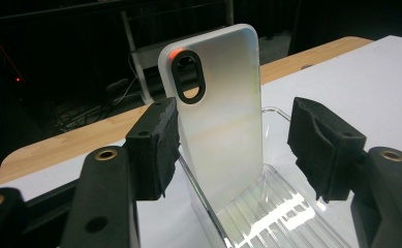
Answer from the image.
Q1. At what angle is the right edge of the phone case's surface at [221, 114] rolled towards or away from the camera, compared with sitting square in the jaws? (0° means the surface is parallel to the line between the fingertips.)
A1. 36° away from the camera

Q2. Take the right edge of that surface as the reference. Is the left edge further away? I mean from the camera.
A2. No

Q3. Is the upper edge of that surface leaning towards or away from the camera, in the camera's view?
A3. Towards the camera

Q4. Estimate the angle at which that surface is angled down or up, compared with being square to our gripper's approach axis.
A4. 10° down

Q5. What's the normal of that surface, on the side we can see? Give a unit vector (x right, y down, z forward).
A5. (0.54, 0.37, -0.76)

